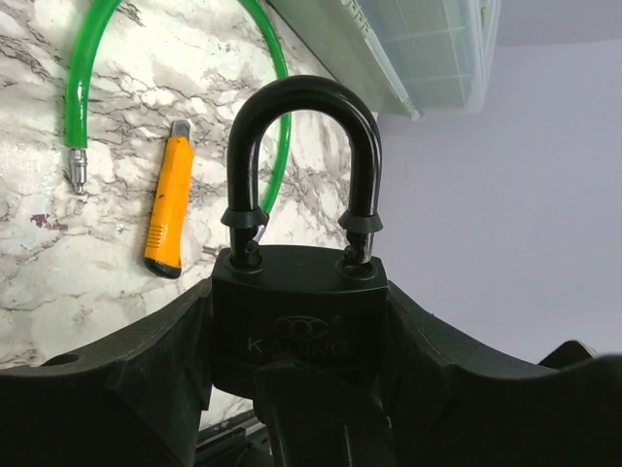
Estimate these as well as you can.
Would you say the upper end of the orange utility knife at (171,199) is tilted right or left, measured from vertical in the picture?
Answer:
right
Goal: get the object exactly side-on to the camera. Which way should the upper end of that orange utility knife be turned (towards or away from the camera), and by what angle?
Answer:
turn it 7 degrees towards the camera
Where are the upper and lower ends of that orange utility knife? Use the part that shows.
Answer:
(184,120) and (158,277)
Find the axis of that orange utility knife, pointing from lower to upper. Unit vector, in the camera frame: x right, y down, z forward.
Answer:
[0.13, -0.99, 0.09]
